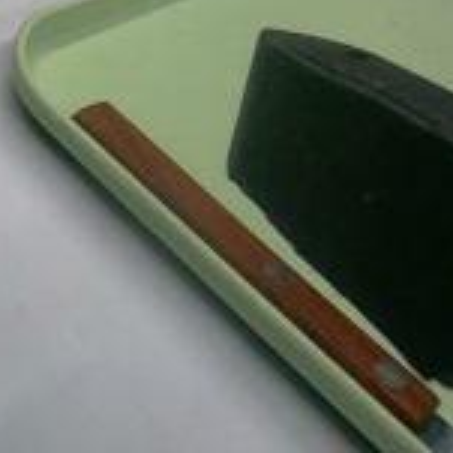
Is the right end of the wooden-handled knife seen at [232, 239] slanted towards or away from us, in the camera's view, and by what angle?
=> towards by 4°
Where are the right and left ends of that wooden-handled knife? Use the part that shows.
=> [430, 419] and [86, 105]
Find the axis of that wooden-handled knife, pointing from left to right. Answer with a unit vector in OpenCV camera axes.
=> [0.71, 0.70, -0.08]
